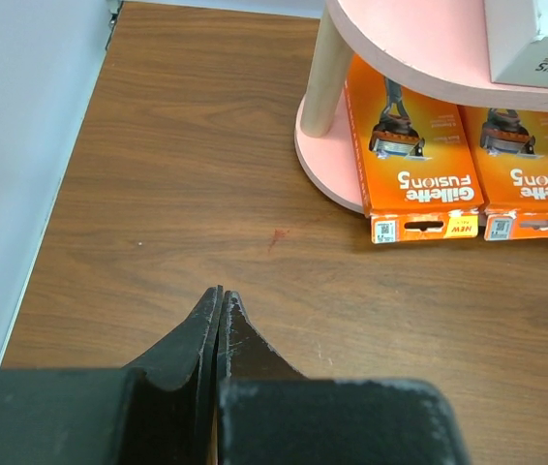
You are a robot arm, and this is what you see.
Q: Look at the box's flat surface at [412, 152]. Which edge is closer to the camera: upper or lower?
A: Lower.
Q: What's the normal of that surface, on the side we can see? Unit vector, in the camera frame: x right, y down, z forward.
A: [0.03, -0.33, -0.94]
